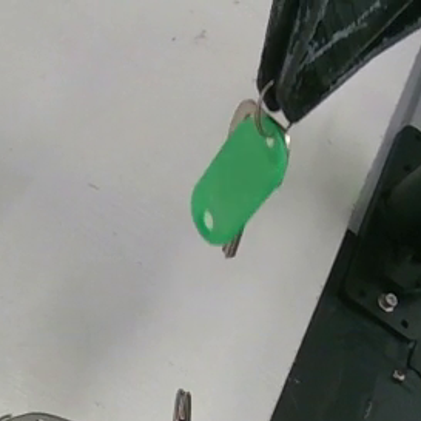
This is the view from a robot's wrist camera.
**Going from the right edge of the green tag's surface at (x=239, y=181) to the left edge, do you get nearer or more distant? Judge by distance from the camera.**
More distant

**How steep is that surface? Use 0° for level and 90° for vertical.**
79 deg

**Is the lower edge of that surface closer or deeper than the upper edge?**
Deeper

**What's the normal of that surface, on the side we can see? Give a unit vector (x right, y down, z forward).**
(-0.57, 0.27, -0.78)

